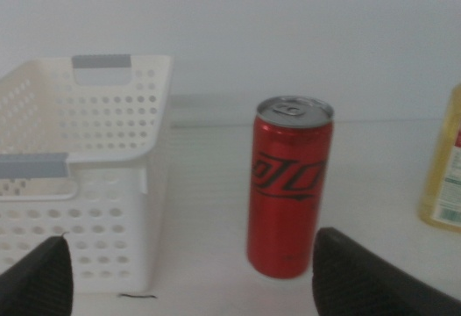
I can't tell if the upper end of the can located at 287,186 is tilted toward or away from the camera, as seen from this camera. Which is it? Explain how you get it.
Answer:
Ends: upper 298,96; lower 277,278
Axis, lower to upper (right, down, forward): x=0.02, y=-0.85, z=-0.53
Result: toward the camera
